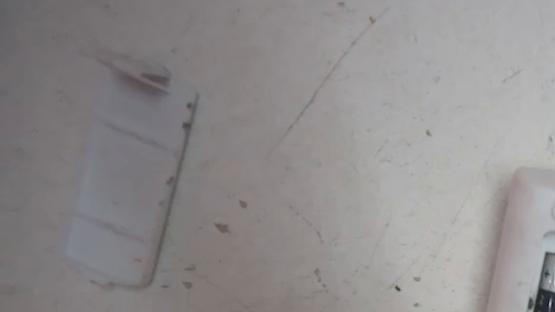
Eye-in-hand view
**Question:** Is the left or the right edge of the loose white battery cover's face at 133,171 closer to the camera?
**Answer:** right

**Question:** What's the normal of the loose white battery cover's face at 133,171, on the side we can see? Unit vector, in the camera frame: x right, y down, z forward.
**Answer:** (-0.52, -0.21, -0.83)

